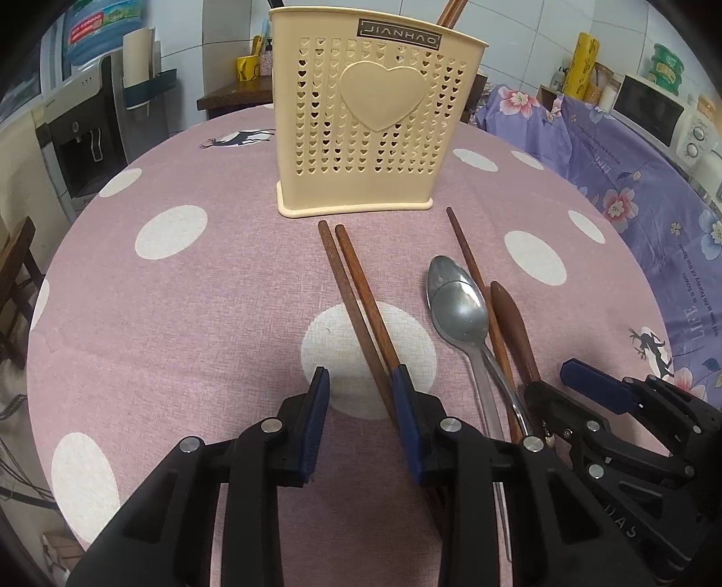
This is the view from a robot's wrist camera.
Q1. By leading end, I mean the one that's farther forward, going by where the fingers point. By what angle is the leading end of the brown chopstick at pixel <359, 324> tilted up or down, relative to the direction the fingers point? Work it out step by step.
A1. Ends: upper <319, 221>; lower <399, 427>
Axis, lower to upper (right, down, forward): x=-0.32, y=-0.77, z=0.55
Fingers: x=-0.01, y=-0.23, z=0.97
Result: 41 degrees up

